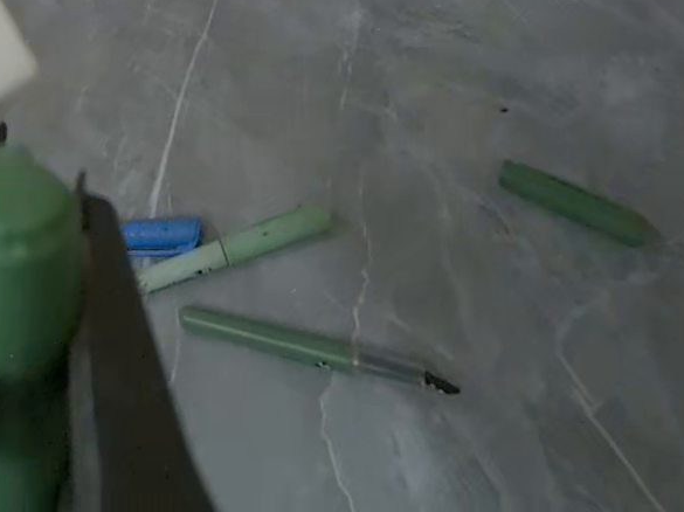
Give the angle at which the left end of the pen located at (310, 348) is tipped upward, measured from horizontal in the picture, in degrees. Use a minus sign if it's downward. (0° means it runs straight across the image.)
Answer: 14
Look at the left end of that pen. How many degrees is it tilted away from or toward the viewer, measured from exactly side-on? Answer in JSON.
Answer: {"direction": "away", "degrees": 8}
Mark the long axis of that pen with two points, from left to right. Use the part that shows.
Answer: (179, 316) and (458, 384)
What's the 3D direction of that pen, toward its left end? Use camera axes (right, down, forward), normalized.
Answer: x=-0.99, y=-0.08, z=0.10
